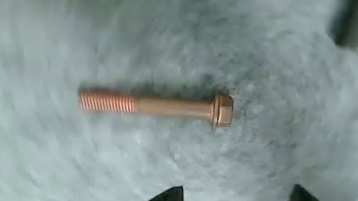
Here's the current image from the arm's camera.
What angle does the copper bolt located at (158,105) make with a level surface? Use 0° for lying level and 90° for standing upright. 7 degrees
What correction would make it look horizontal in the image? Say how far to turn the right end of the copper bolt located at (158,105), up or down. turn it 6 degrees up
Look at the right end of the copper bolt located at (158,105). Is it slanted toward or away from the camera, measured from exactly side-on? toward
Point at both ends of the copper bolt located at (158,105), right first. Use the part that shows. (232,113) and (78,97)
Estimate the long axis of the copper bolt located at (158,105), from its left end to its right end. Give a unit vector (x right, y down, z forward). [0.99, 0.09, -0.11]
